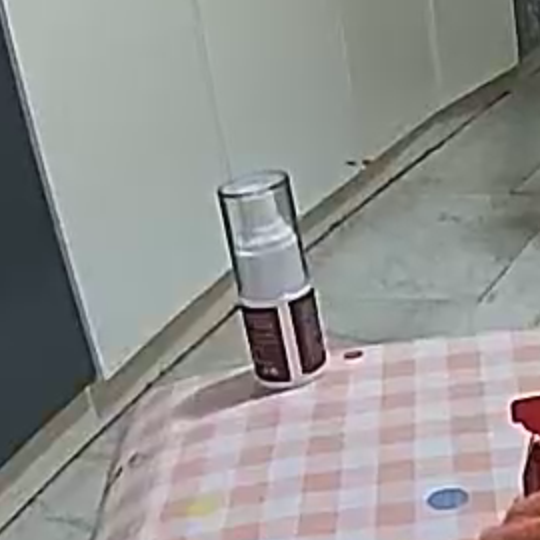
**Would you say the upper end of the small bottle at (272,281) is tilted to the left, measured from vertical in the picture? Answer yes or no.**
Yes.

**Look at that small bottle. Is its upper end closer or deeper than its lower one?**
Closer.

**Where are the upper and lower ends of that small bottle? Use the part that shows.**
(250,177) and (295,386)

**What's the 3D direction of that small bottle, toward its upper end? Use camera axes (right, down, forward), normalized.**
(-0.21, -0.95, -0.22)

